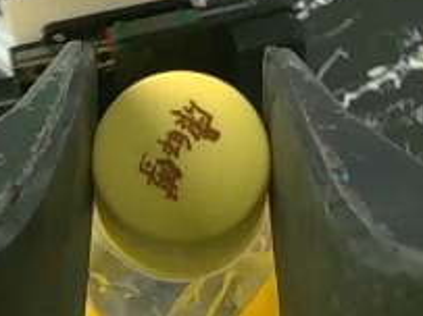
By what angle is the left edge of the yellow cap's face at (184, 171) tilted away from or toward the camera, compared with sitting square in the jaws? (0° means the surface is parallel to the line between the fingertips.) toward by 4 deg
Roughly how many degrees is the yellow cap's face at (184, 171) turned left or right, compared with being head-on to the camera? right by 3 deg
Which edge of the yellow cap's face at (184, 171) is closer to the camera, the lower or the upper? lower
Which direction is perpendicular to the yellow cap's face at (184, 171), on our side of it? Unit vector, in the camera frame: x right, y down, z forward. [0.08, -0.28, -0.96]
